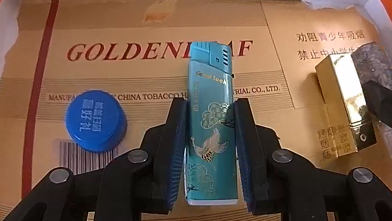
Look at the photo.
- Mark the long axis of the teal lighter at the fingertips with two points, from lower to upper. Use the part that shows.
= column 210, row 205 and column 211, row 42
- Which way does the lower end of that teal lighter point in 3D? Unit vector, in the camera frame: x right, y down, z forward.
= x=-0.03, y=0.95, z=-0.30
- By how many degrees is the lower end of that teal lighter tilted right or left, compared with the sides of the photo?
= 0°.
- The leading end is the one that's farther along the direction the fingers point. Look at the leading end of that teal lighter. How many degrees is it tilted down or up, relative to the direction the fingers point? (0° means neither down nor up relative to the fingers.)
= Up by 41°.
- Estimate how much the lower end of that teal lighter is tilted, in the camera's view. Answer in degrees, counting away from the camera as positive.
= -16
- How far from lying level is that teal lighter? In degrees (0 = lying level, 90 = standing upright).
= 0°.
